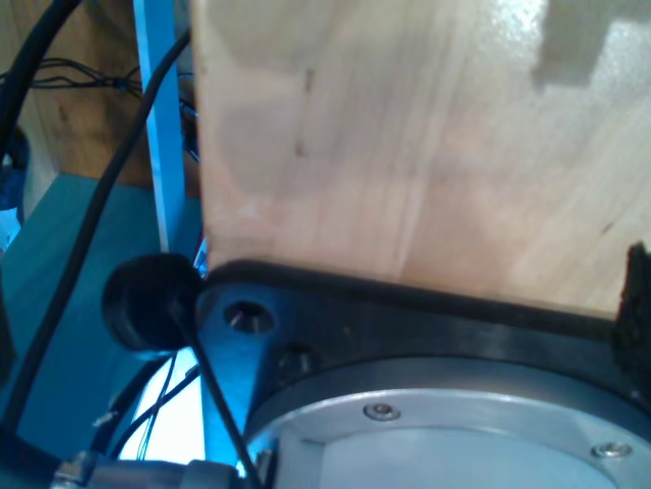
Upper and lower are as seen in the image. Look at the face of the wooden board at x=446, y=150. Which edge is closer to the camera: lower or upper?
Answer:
The upper edge
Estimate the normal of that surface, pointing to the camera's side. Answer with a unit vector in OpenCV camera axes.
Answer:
(-0.11, 0.70, -0.71)
